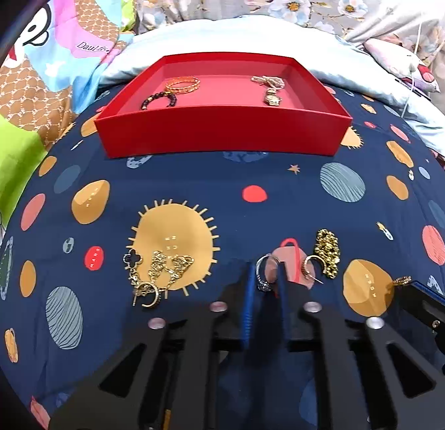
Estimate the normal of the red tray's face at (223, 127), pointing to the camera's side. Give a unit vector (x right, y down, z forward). x=0.01, y=0.86, z=-0.51
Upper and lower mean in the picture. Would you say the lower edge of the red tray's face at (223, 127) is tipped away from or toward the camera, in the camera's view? away from the camera
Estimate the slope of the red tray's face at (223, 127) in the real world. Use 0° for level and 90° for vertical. 89°
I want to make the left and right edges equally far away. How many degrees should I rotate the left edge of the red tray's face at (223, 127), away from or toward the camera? turn it toward the camera by 2°
